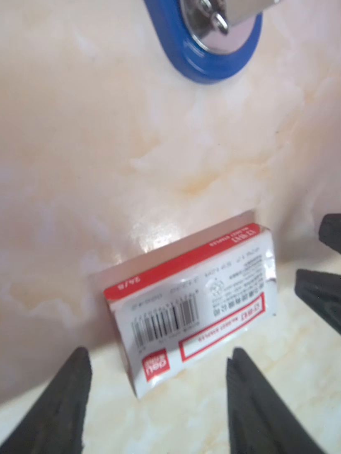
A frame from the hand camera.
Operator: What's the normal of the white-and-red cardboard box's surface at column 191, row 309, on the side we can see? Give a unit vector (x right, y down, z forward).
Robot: x=0.43, y=0.27, z=-0.86
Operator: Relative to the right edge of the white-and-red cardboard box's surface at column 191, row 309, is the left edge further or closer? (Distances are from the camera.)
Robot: Closer.
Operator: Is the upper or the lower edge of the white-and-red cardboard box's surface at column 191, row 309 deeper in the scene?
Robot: The lower edge.
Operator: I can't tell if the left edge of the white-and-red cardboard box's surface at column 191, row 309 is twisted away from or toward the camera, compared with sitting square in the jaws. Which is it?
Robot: Toward the camera.
